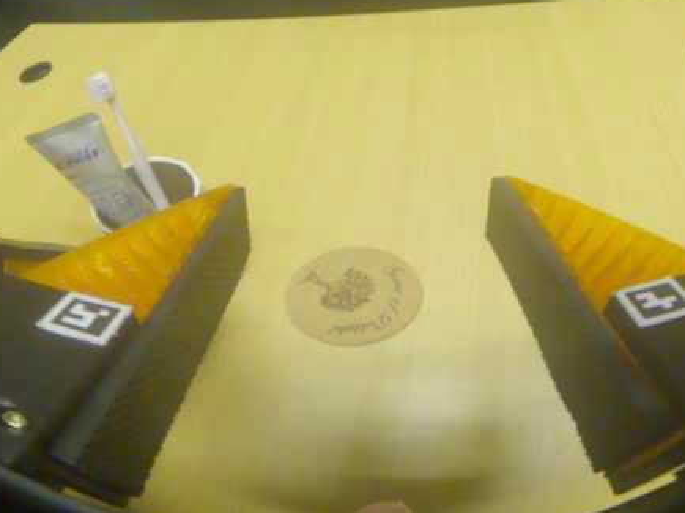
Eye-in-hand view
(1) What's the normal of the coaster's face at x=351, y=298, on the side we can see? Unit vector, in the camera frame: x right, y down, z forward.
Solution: (-0.17, -0.43, -0.89)
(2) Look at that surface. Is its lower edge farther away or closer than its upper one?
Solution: closer
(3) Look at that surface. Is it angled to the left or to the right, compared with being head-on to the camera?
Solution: left
